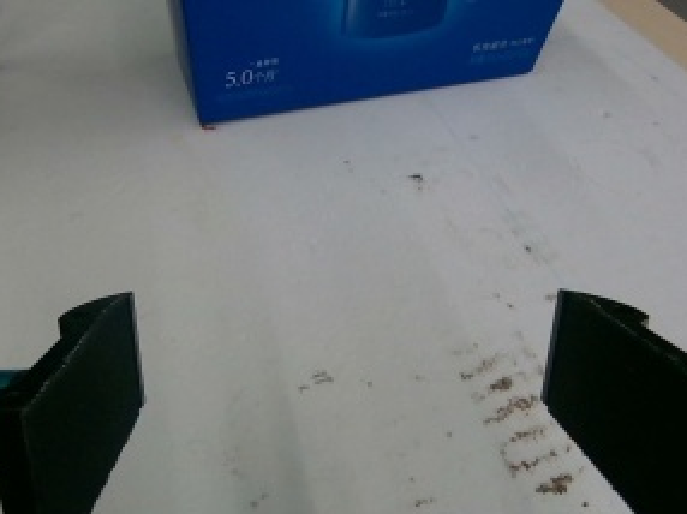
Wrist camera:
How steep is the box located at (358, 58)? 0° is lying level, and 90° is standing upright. 3 deg
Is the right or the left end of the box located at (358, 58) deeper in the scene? right
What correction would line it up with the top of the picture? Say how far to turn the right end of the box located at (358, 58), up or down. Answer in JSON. {"turn": "down", "degrees": 6}
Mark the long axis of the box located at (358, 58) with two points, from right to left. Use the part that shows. (556, 39) and (179, 76)
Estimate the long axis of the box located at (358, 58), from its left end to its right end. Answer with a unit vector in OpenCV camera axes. x=0.93, y=-0.17, z=0.33
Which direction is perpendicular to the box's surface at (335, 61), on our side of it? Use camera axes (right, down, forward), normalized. x=0.34, y=0.76, z=-0.56
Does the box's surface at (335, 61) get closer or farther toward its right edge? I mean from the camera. farther
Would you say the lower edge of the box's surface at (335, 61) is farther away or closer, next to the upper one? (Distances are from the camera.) farther away
